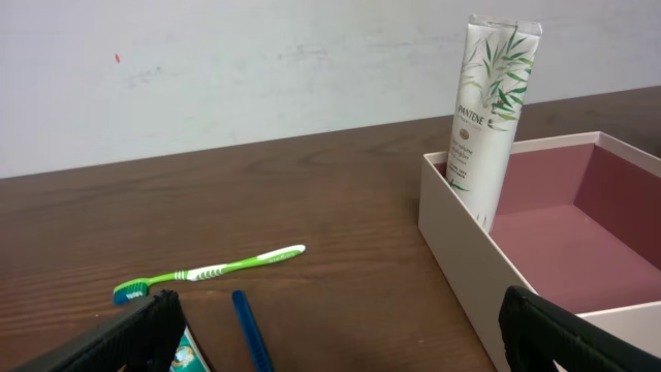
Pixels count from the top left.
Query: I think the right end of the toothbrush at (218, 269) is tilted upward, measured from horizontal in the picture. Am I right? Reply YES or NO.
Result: YES
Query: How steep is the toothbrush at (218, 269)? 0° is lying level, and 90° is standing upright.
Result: 1°
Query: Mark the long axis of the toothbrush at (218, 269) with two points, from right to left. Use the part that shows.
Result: (305, 250) and (112, 291)
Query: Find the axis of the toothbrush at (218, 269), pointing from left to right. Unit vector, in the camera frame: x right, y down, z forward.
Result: [0.97, -0.18, 0.17]
